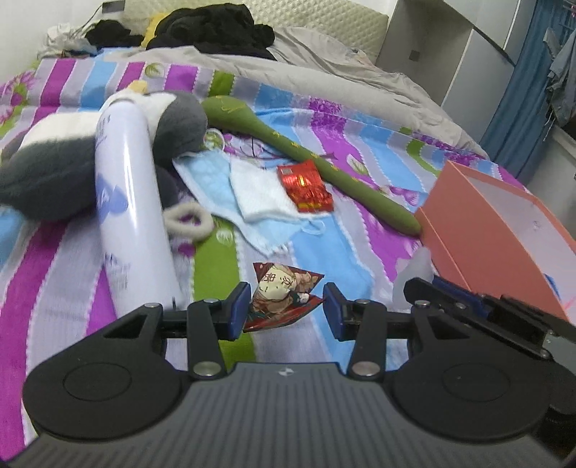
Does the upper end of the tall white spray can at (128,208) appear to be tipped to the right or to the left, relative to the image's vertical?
left
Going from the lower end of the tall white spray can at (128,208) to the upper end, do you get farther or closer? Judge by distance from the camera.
farther
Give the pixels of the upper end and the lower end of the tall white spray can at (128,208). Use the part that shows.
(121,100) and (151,313)
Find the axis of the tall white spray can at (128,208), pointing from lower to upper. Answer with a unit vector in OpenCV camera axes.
[-0.35, -0.91, 0.21]
